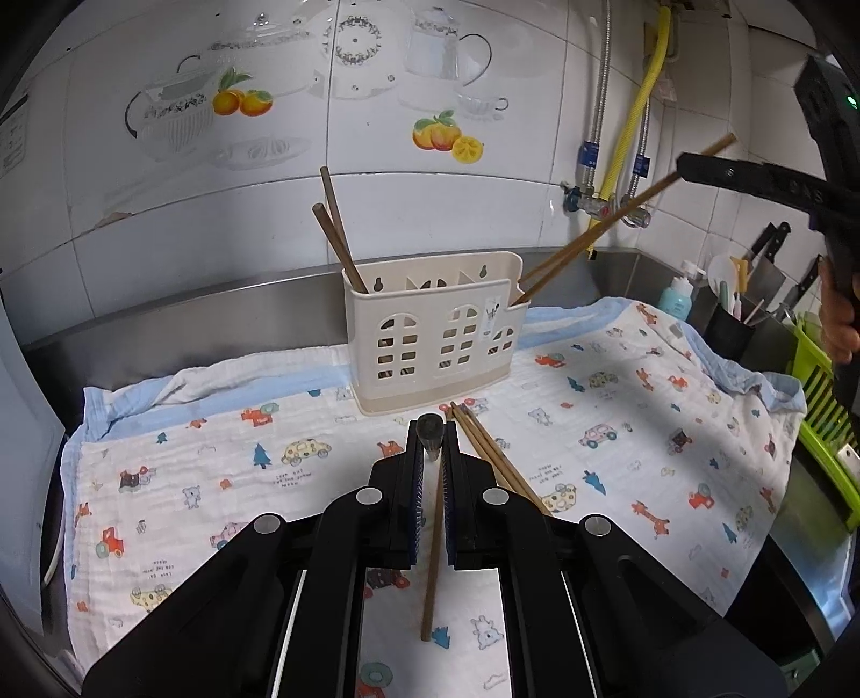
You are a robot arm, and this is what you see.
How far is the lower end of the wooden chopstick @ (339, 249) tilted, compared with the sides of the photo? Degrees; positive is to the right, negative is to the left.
28

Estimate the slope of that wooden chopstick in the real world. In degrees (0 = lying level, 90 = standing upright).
62°.

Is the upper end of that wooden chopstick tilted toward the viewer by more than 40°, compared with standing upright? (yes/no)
No.

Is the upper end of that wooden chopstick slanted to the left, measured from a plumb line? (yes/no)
Yes.

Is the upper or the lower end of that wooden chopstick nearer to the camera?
The upper end.

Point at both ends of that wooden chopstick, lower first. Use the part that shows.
(364, 295) and (316, 203)

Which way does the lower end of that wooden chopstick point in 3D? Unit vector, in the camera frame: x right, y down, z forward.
x=0.18, y=0.48, z=0.86

